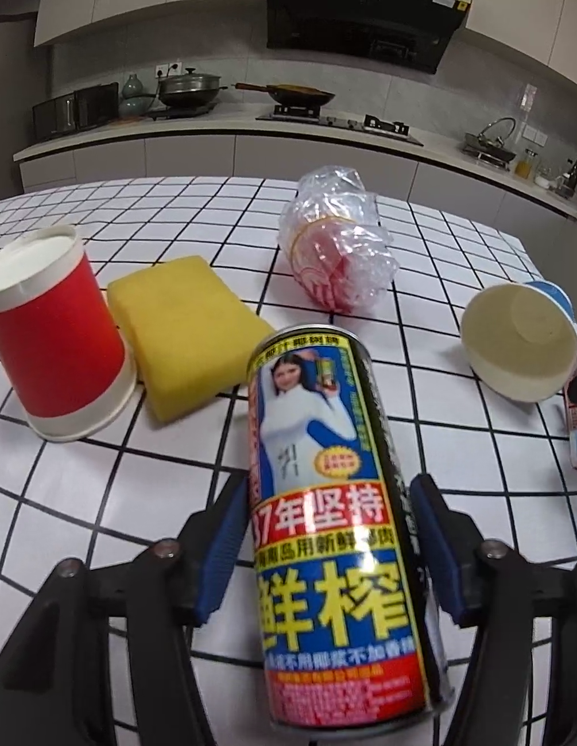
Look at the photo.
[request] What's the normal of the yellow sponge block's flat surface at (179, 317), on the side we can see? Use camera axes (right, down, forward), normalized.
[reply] (0.11, -0.67, -0.74)
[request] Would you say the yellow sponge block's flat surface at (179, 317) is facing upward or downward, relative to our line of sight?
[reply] up
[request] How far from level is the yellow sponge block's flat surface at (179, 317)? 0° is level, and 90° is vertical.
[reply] 2 degrees
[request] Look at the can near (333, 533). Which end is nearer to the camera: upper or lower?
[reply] lower
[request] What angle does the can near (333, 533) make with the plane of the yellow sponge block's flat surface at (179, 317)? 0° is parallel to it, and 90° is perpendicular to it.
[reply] 1 degree
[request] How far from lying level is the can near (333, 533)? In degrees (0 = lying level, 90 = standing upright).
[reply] 1 degree
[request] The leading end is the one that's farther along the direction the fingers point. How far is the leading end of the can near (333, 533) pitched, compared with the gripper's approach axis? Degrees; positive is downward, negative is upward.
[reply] -38
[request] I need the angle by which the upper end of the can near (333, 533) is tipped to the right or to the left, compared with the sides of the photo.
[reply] left by 9 degrees
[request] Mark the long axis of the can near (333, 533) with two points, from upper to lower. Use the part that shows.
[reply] (301, 325) and (369, 735)
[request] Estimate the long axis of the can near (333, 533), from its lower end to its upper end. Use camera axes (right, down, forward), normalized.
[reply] (-0.08, -0.76, 0.65)
